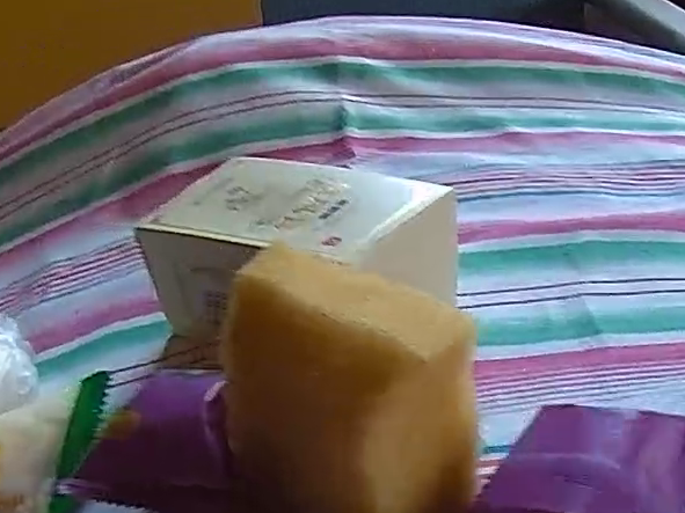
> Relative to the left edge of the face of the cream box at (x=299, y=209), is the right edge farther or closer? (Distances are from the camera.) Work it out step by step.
Normal (right, down, forward): (-0.17, -0.82, -0.54)
Result: closer
